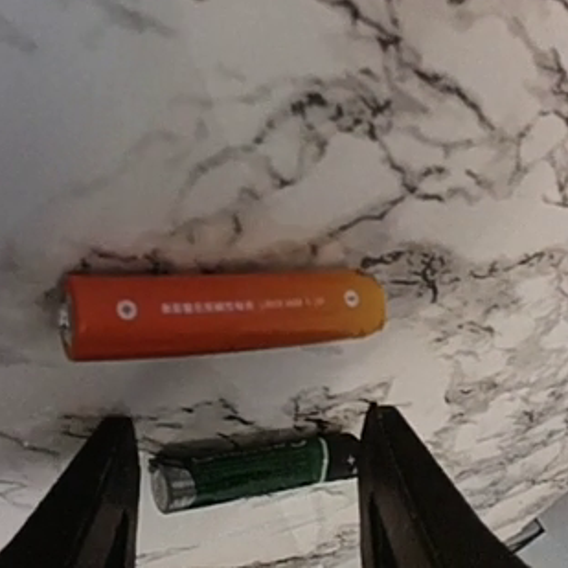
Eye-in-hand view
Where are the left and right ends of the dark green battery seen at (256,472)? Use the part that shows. (151,486) and (359,451)
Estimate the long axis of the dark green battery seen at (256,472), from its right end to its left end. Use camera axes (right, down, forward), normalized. [-0.85, 0.02, -0.53]
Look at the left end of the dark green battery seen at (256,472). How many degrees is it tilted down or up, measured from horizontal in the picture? 10 degrees down.
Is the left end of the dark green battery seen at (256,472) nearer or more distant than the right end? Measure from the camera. Nearer.
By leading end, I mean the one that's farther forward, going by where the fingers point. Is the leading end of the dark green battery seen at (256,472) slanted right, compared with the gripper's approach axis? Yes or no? Yes.
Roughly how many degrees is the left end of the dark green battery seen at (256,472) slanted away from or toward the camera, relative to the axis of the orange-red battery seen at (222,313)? 2 degrees toward.
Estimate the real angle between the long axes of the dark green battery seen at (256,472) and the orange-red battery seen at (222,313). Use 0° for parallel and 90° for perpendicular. 2 degrees.
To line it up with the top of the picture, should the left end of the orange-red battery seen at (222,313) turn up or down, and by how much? Turn it 4 degrees up.
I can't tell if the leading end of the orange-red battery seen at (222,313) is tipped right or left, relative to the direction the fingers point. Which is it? Right.
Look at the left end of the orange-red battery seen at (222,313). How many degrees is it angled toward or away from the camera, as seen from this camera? 27 degrees toward.
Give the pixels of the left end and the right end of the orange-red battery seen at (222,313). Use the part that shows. (59,321) and (384,298)
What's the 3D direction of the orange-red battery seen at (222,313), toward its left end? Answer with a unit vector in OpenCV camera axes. [-0.85, 0.06, -0.52]
